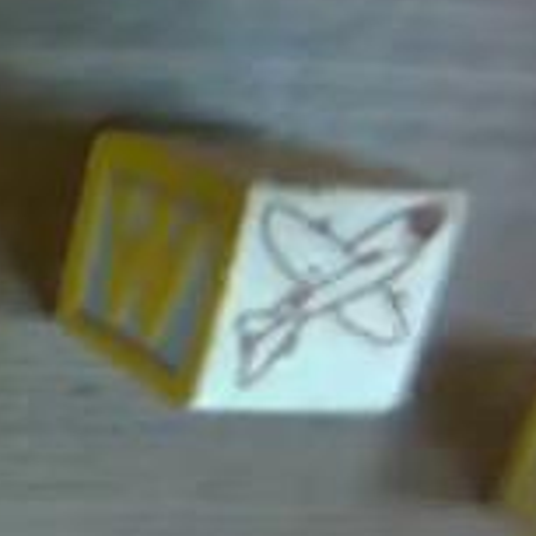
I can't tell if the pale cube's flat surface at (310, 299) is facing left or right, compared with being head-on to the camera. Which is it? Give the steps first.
Normal (right, down, forward): x=0.62, y=0.32, z=-0.71
Result: Right
